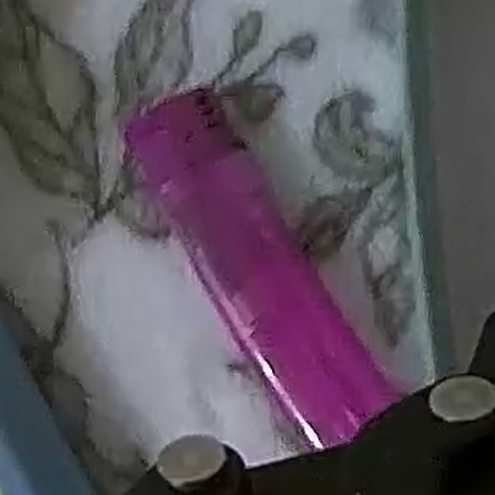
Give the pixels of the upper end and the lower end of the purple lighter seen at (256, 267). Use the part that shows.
(161, 97) and (364, 429)
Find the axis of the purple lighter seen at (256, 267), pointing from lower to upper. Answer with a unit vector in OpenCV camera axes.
[-0.50, -0.83, 0.23]
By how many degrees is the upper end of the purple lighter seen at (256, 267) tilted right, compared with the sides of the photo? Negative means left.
-31
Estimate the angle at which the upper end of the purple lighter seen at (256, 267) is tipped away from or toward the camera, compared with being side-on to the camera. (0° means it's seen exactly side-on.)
away from the camera by 13°
